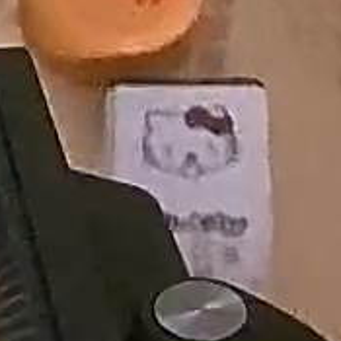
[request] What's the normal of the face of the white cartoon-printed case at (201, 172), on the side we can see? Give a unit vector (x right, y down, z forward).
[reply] [0.13, -0.43, -0.89]
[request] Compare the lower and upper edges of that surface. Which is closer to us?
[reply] the lower edge
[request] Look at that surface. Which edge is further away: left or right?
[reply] the right edge
